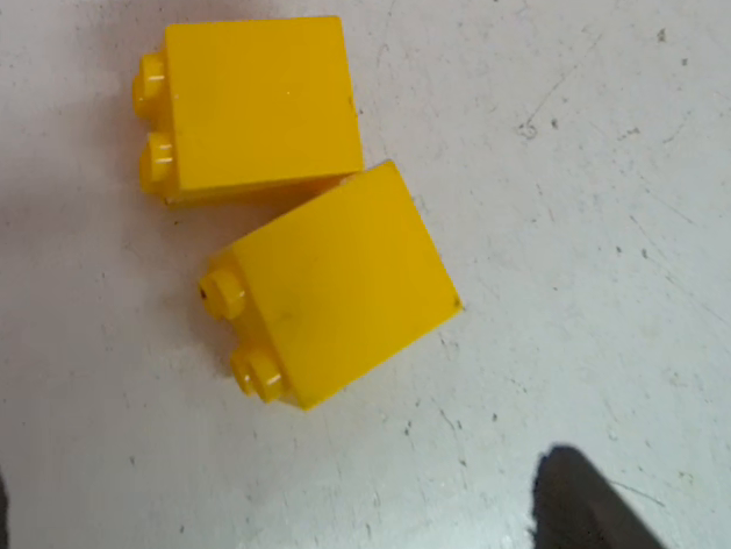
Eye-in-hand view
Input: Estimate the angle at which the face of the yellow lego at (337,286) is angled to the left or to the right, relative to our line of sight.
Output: 20 degrees right
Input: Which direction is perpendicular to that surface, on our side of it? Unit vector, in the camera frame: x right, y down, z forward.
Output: [0.38, -0.06, -0.92]
